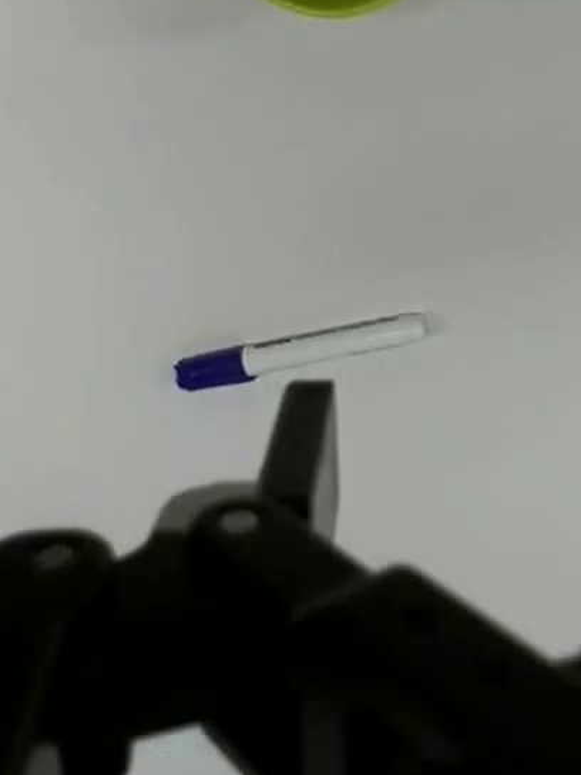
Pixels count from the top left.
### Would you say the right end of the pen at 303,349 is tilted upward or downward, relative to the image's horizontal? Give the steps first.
Ends: right 426,323; left 175,377
Result: Up

